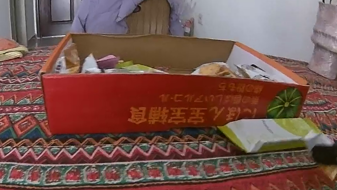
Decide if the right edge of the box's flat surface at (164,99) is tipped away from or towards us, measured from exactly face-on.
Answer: away
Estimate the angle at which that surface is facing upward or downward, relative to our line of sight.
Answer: 29 deg down
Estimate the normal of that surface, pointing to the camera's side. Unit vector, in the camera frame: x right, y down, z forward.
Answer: [0.23, 0.46, -0.85]
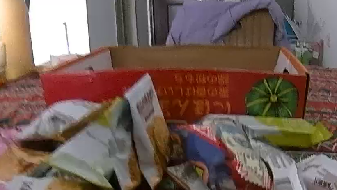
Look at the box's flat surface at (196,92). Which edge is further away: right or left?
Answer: left
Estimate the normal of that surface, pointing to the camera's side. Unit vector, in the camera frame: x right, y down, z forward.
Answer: [-0.22, 0.32, -0.92]
